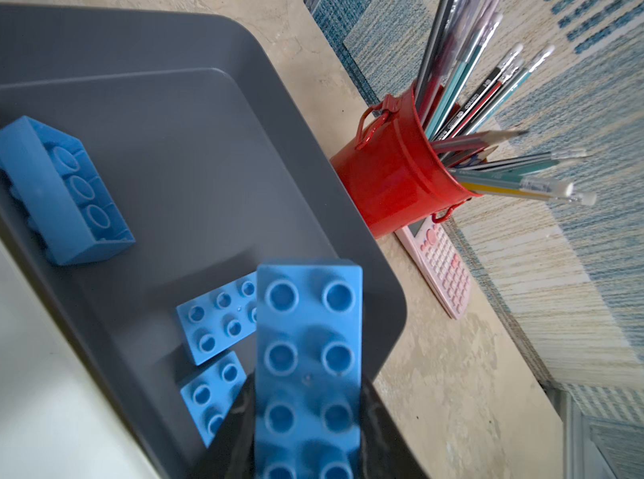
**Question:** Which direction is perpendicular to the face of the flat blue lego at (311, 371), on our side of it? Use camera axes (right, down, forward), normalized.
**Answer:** [0.04, 0.02, -1.00]

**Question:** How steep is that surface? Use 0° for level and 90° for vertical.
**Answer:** 41 degrees

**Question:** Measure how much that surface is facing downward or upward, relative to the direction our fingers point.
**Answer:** 27 degrees upward

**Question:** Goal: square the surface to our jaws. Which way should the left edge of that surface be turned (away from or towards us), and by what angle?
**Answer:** turn it 2 degrees towards us

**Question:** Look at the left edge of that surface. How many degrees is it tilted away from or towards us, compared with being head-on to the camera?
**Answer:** 0 degrees

